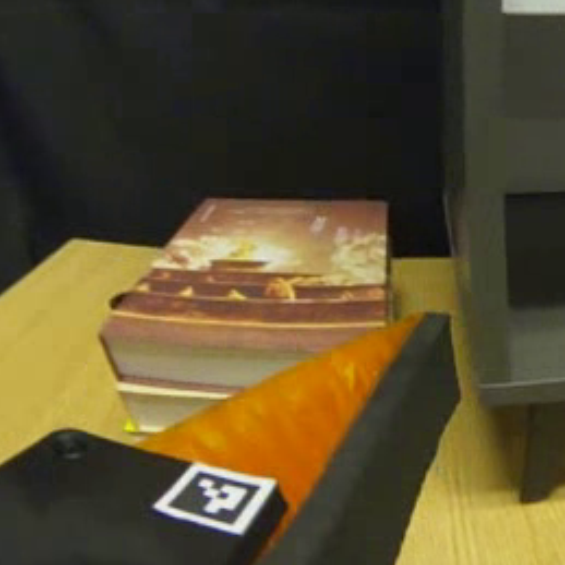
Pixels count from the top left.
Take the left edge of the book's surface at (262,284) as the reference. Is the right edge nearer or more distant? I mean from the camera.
Nearer
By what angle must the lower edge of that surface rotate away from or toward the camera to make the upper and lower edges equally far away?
Turn it 60° away from the camera
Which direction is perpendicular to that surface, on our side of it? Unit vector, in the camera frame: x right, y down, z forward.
(-0.11, -0.86, -0.49)
